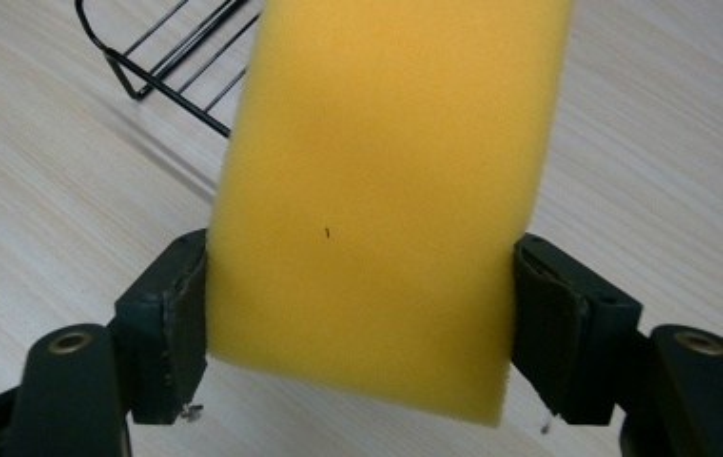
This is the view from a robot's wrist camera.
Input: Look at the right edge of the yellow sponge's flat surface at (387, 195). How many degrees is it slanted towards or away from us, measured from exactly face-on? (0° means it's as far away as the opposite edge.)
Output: Away by 8°
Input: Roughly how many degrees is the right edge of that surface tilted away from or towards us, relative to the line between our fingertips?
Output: Towards by 2°
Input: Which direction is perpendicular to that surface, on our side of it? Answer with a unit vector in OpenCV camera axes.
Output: x=0.08, y=0.04, z=-1.00
